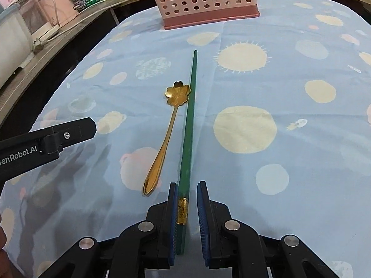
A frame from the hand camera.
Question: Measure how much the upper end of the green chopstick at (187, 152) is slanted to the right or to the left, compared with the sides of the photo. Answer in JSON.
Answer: {"direction": "right", "degrees": 5}

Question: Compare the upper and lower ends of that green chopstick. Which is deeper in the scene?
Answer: upper

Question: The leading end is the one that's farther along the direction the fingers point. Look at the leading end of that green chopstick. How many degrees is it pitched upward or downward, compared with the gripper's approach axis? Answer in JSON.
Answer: {"direction": "up", "degrees": 41}

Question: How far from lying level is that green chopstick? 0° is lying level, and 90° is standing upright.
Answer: 1°

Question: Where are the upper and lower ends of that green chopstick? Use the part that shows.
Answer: (195, 50) and (178, 254)

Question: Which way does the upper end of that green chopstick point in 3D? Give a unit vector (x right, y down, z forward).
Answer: [0.07, -0.81, 0.58]

